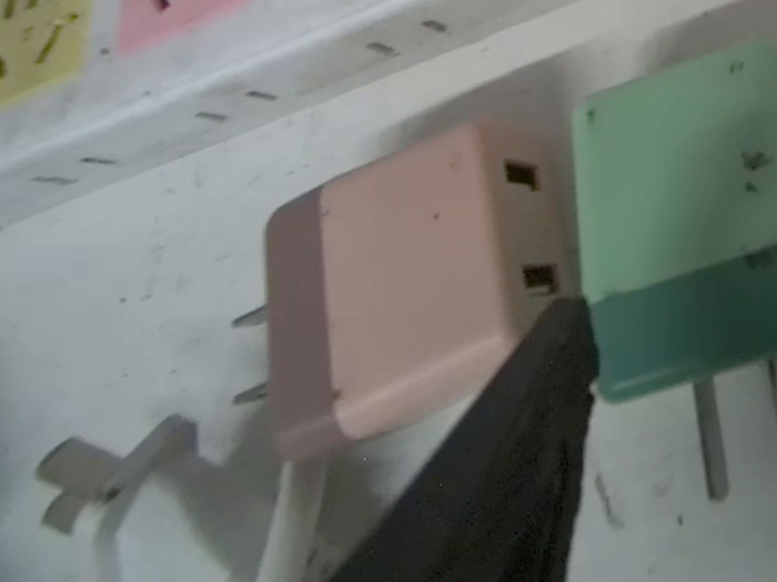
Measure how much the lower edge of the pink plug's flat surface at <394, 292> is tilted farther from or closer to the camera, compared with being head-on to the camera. farther by 4°
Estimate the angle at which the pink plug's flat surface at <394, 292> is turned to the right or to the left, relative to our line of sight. left by 33°
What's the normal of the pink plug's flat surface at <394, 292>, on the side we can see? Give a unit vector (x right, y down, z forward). x=-0.54, y=0.06, z=-0.84
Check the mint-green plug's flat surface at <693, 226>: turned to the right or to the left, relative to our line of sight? left
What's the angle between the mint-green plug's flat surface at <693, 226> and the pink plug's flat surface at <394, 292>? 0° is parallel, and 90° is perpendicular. 8°
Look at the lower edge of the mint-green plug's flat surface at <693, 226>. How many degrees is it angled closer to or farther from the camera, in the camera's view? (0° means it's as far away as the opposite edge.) closer by 1°
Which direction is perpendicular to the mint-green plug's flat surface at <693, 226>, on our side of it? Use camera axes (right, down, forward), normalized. x=-0.64, y=0.00, z=-0.77
